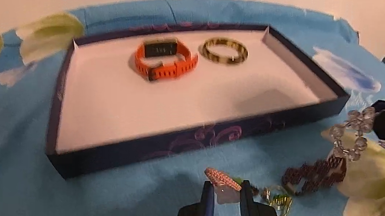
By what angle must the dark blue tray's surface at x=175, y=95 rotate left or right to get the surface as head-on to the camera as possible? turn it left by 3°
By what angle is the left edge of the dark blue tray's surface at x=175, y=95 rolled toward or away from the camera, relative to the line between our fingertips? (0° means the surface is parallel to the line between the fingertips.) toward by 10°
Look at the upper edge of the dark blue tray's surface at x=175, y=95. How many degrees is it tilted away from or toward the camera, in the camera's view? away by 50°
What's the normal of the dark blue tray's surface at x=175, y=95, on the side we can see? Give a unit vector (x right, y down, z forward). [0.09, -0.72, -0.69]
